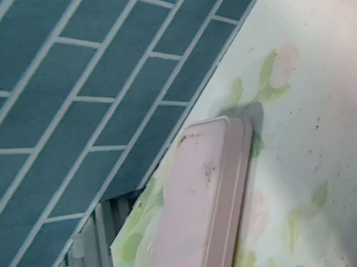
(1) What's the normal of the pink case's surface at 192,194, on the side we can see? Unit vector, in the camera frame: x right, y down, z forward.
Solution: (-0.89, -0.11, -0.43)
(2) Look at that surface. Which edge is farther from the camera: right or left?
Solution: Left.
